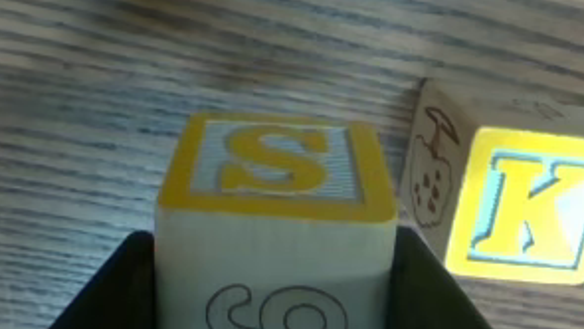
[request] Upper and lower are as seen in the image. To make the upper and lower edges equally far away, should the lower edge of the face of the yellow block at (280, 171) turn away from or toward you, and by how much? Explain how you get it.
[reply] Normal (right, down, forward): x=0.09, y=-0.87, z=-0.49
Result: Turn it away from me by 60°
